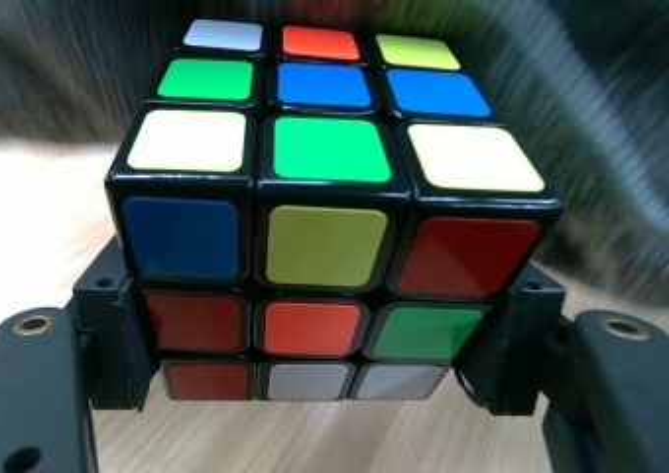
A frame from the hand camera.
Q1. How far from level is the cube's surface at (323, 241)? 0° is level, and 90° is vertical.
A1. 87 degrees.

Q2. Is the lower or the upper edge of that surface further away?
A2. Lower.

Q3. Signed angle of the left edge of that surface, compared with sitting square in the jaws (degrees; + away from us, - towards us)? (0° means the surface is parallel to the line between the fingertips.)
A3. 2

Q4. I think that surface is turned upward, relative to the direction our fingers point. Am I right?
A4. No.

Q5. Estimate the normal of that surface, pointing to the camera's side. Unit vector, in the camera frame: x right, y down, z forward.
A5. (0.10, 0.68, -0.73)

